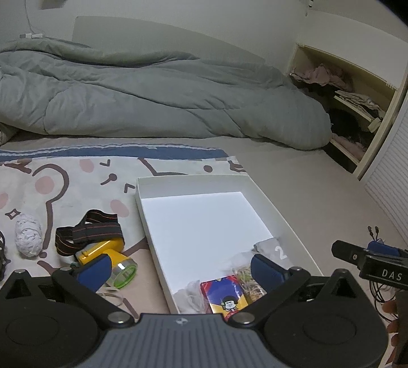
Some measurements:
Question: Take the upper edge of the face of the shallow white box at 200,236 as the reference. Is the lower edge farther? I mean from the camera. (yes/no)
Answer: No.

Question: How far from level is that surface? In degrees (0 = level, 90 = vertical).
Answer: 1 degree.

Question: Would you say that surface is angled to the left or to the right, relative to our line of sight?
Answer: To the right.

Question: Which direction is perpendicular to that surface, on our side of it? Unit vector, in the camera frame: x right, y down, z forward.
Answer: x=0.29, y=-0.78, z=-0.56

